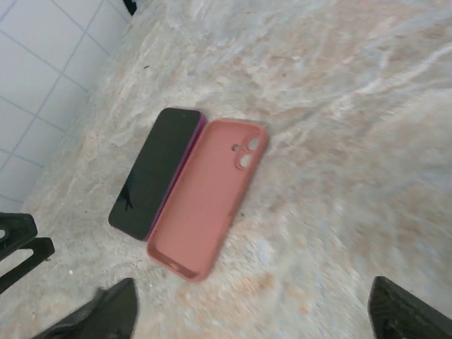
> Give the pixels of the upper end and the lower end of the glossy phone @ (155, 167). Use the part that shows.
(186, 104) and (123, 233)
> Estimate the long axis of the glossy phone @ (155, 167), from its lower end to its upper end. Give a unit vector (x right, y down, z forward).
x=0.40, y=-0.89, z=0.20
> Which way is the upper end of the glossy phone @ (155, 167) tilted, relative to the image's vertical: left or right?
right
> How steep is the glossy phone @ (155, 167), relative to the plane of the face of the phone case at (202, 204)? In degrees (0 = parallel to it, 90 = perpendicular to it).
0 deg
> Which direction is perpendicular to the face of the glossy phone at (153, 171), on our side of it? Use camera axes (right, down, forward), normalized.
x=-0.52, y=-0.40, z=-0.76
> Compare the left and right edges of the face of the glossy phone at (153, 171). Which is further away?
the left edge
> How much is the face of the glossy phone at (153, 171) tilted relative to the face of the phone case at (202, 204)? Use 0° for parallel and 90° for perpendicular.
0 deg
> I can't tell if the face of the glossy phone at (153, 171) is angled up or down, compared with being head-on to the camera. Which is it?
up
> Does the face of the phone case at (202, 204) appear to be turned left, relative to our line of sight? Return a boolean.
true
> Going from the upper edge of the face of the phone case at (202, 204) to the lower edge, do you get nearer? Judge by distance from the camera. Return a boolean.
true
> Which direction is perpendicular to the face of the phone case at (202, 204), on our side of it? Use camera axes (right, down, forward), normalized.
x=-0.52, y=-0.40, z=-0.76
